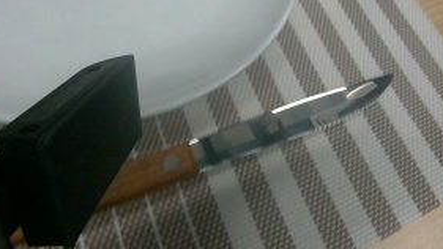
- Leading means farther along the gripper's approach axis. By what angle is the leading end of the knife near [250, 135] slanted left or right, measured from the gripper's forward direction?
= 62° right
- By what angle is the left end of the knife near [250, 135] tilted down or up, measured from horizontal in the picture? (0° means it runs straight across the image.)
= 21° down
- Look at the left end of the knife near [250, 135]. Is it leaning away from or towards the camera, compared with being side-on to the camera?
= Towards the camera
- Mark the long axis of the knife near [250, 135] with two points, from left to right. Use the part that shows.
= [93, 195] and [393, 80]
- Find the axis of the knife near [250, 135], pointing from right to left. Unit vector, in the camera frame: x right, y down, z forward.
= x=-0.92, y=0.31, z=-0.24
